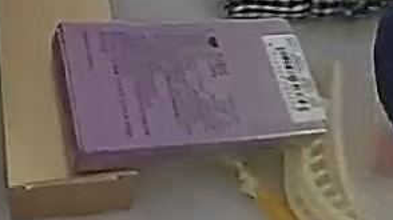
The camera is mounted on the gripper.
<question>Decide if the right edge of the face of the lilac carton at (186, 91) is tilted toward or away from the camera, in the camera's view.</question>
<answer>Away</answer>
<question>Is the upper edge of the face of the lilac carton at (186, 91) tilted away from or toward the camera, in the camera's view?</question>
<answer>Away</answer>
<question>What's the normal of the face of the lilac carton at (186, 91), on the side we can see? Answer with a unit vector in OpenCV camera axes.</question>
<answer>[0.36, -0.44, -0.82]</answer>
